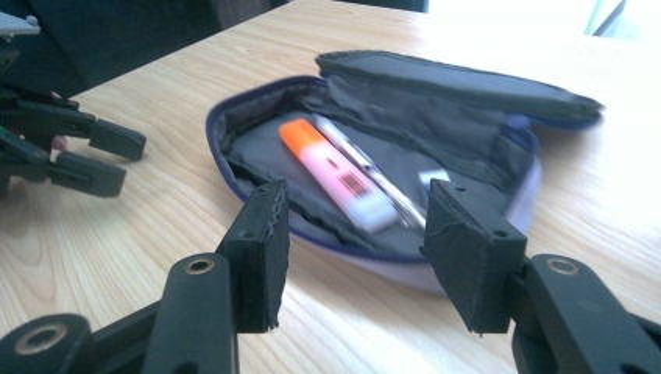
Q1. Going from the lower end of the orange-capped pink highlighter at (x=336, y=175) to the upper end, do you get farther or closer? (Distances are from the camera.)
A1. Farther

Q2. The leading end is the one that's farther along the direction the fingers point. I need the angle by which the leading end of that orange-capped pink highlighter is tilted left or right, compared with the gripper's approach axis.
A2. Left by 32°

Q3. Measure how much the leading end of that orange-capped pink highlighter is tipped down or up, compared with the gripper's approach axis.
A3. Up by 21°

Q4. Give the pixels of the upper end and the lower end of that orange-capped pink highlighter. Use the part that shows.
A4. (x=284, y=123) and (x=388, y=227)

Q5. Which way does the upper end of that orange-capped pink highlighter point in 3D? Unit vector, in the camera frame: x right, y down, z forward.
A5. [-0.51, -0.55, 0.67]

